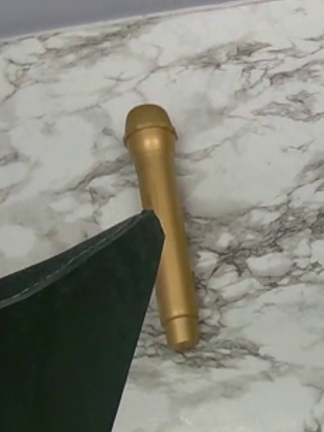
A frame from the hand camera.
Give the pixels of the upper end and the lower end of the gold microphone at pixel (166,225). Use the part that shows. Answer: (146,104) and (188,348)
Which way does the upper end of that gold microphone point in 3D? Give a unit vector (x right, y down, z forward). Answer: (-0.16, -0.89, 0.43)
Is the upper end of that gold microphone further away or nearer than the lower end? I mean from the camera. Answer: Further away.
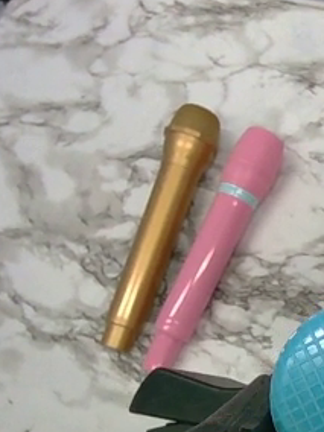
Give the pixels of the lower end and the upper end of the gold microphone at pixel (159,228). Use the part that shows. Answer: (116,350) and (203,108)
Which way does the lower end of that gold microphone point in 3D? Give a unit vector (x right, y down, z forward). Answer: (-0.33, 0.92, -0.22)
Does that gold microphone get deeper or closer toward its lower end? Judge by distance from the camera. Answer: Closer.
